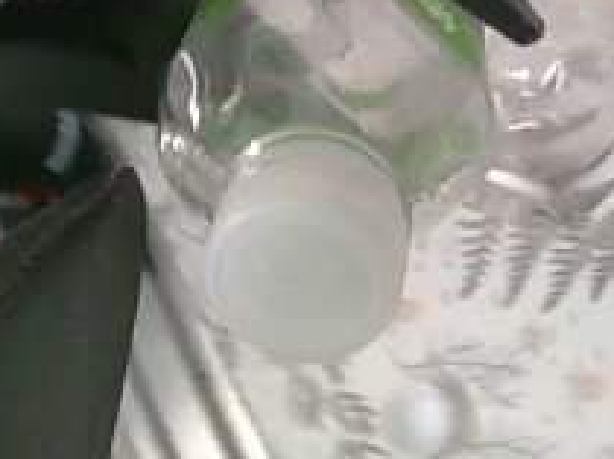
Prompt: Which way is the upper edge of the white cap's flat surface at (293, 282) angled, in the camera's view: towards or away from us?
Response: towards us

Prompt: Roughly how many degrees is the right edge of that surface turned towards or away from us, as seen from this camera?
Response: towards us by 5°

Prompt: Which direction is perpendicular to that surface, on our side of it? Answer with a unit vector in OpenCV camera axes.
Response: [-0.06, 0.49, -0.87]

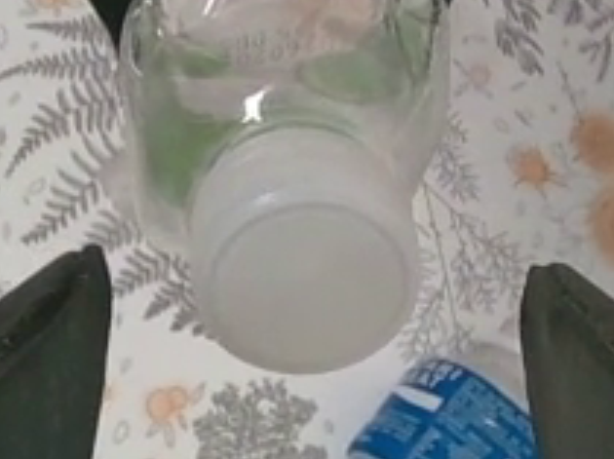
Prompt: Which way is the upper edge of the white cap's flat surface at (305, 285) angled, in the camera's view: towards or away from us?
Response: towards us

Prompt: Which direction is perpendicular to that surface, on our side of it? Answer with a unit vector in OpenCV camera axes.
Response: [0.13, 0.50, -0.86]

